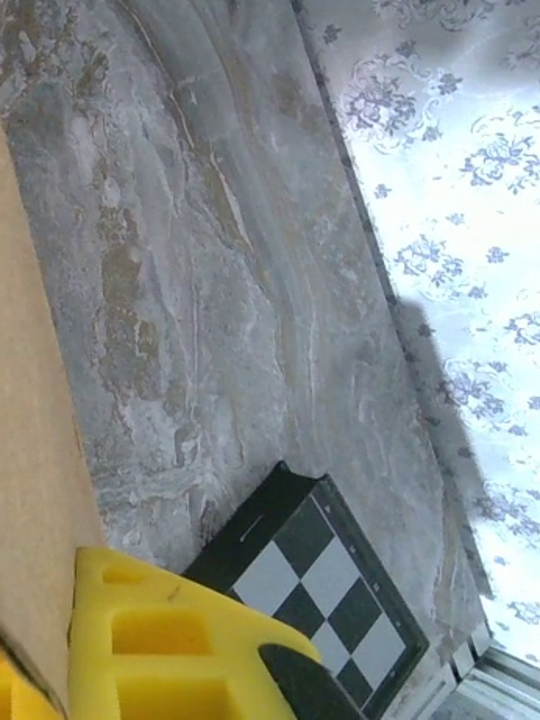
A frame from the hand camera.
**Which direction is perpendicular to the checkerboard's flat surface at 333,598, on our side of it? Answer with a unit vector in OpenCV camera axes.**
[0.69, 0.07, -0.73]

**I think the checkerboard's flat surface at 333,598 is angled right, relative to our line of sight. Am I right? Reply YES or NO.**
YES

